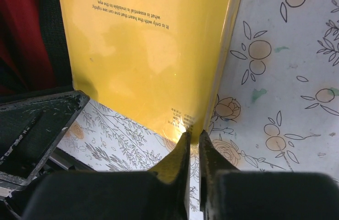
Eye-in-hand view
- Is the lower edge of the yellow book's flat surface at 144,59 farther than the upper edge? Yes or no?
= yes
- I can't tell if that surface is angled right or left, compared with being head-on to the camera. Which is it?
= left
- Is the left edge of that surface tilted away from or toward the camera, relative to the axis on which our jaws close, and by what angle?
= away by 28°
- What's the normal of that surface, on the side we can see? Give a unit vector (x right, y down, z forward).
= (-0.57, 0.37, -0.73)
